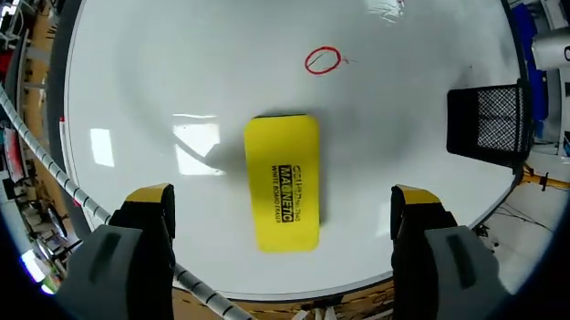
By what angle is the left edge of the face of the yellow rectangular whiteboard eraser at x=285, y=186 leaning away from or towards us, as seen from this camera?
Towards us by 2 degrees
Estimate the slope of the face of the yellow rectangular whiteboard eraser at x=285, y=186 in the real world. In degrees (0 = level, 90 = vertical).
1 degree
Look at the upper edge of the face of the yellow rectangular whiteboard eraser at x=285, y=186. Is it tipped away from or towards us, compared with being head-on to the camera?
Towards us
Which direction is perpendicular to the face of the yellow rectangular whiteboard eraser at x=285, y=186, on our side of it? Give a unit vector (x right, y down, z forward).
(0.02, 0.25, -0.97)
